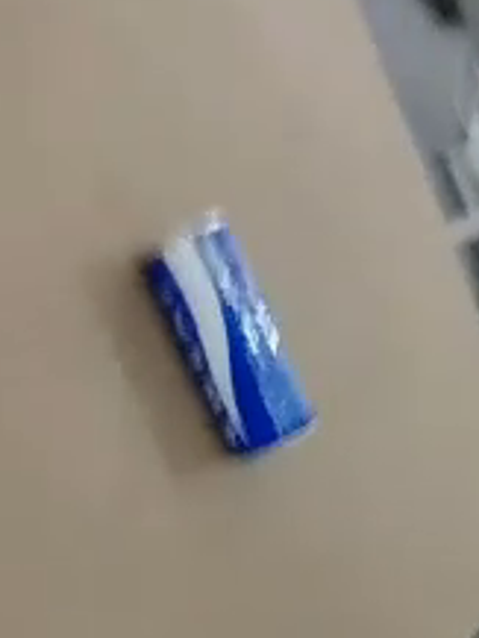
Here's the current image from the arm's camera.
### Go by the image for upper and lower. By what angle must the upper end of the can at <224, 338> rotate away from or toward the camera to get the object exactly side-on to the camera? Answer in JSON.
{"turn": "away", "degrees": 3}

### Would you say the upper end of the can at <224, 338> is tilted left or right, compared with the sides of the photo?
left

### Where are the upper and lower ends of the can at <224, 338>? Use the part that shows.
<178, 229> and <270, 448>

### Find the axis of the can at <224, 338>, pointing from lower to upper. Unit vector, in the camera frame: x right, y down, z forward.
(-0.39, -0.92, -0.04)

